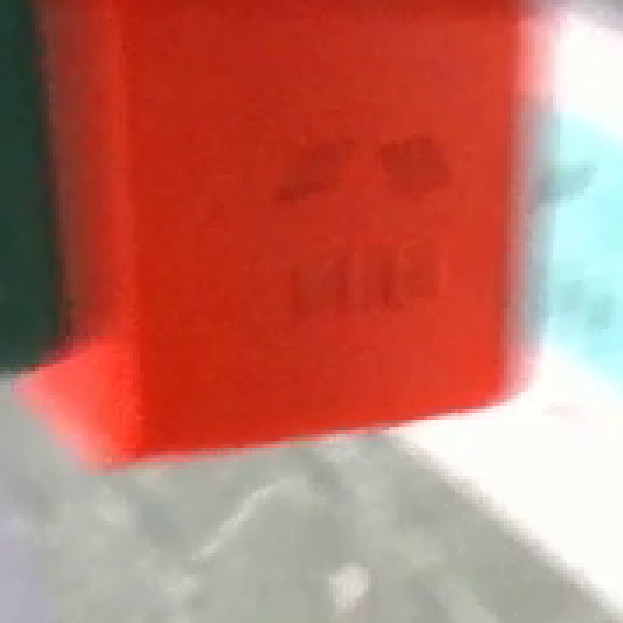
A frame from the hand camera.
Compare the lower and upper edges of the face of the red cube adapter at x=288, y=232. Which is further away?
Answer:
Lower.
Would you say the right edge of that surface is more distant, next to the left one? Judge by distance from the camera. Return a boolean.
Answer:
True
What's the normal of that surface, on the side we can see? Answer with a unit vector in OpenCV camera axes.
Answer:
[0.44, 0.34, -0.83]
